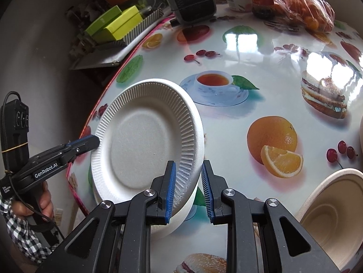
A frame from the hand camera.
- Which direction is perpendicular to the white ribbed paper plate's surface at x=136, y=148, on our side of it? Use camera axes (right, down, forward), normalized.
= (-0.43, -0.22, -0.88)
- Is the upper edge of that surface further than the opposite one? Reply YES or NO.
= YES
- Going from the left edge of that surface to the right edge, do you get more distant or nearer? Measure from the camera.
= Nearer.
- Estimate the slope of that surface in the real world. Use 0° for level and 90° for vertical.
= 8 degrees.
